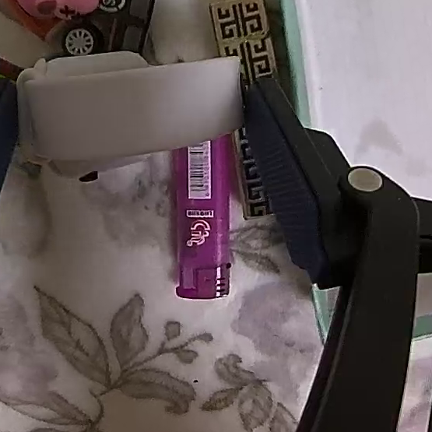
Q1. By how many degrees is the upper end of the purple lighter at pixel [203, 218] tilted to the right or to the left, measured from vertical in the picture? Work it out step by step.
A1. Ends: upper [201, 136]; lower [204, 300]
Result: To the left by 1 deg.

